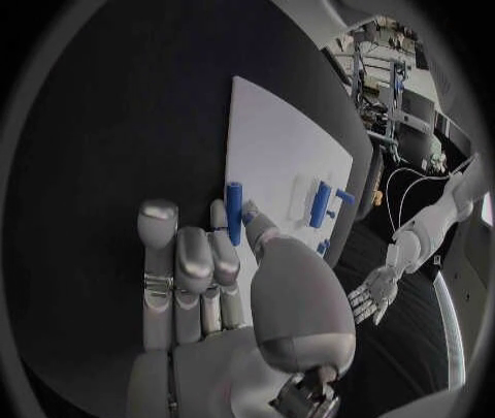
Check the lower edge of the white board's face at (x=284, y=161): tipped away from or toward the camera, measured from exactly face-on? away from the camera
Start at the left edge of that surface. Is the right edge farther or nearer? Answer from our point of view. farther
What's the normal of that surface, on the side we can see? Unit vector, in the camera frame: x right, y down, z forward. x=0.57, y=0.34, z=-0.75
